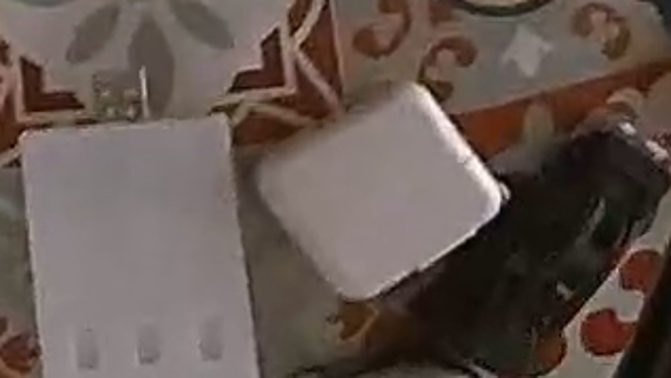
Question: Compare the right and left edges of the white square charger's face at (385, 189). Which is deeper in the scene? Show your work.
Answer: Normal (right, down, forward): (0.13, 0.10, -0.99)
Result: right

